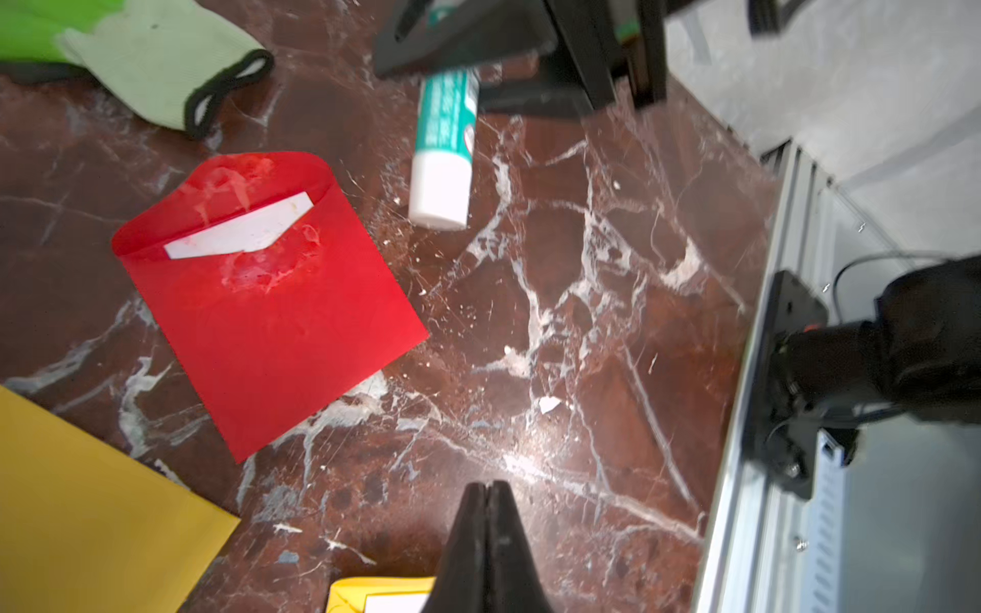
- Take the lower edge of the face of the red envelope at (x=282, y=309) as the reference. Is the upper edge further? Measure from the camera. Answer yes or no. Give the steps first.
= Normal (right, down, forward): x=0.38, y=-0.25, z=-0.89
Result: Yes
